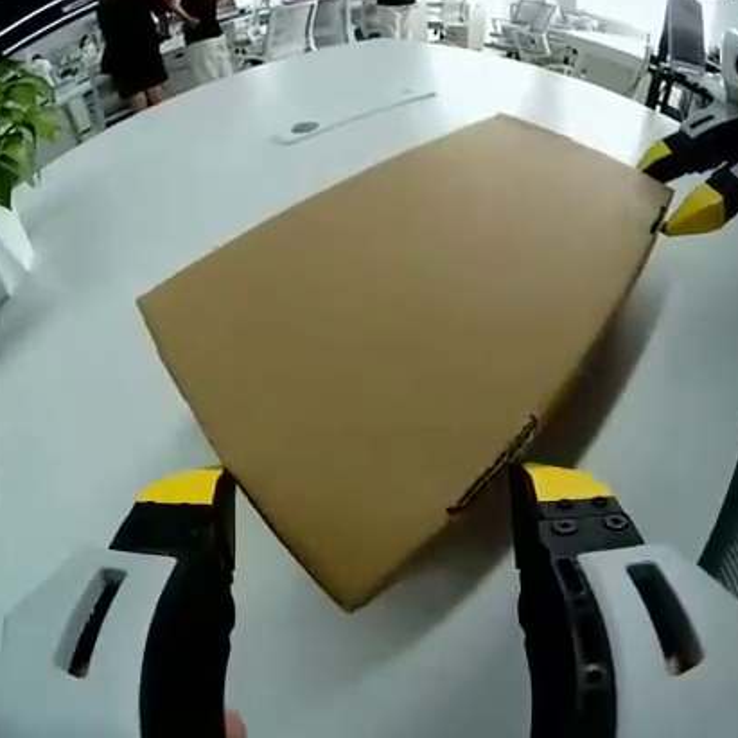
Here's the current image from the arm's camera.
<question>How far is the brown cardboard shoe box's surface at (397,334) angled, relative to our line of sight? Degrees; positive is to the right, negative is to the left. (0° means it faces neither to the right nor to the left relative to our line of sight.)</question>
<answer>0</answer>
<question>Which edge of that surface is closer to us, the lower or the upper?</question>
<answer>The lower edge.</answer>
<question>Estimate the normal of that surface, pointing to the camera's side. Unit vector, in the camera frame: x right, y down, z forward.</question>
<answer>x=-0.06, y=-0.52, z=-0.85</answer>
